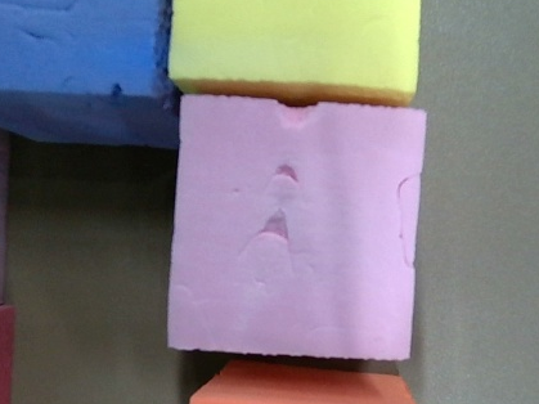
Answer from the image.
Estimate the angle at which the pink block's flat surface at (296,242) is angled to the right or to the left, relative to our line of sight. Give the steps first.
Normal (right, down, forward): [-0.10, -0.11, -0.99]
Result: To the left by 3 deg

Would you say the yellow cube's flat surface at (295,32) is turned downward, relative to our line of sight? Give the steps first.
Normal (right, down, forward): [-0.10, -0.10, -0.99]
Result: No

